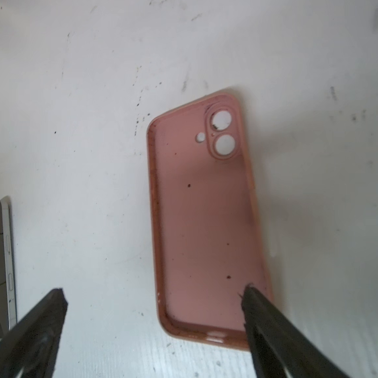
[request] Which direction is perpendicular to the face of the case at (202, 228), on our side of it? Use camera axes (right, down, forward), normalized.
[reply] (-0.35, -0.13, -0.93)
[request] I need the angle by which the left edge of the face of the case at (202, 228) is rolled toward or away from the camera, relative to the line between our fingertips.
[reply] 30 deg away from the camera.
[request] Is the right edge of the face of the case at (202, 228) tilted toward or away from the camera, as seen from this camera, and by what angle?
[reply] 18 deg toward the camera.
